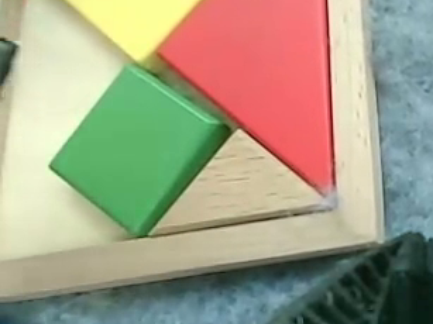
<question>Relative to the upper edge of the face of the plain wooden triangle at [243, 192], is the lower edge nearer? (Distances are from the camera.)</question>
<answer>Yes.</answer>
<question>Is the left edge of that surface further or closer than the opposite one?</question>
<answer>Further.</answer>
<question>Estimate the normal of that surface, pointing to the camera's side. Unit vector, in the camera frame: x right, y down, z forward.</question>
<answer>(-0.51, -0.24, -0.83)</answer>
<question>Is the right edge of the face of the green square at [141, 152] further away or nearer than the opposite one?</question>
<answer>Nearer.</answer>
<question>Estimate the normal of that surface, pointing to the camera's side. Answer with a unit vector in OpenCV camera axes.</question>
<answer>(-0.51, -0.25, -0.82)</answer>
